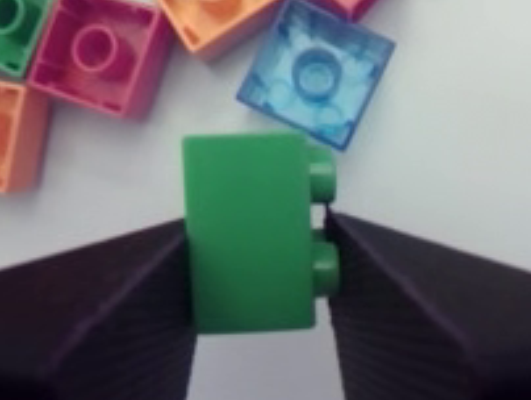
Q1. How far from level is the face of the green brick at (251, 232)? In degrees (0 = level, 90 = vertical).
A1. 8°

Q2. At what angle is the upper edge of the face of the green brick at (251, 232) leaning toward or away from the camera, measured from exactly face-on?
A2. 11° toward the camera

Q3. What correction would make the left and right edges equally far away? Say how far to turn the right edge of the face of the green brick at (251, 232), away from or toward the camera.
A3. 0°

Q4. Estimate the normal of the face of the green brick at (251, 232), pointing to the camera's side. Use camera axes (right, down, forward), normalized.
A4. (0.03, 0.13, -0.99)

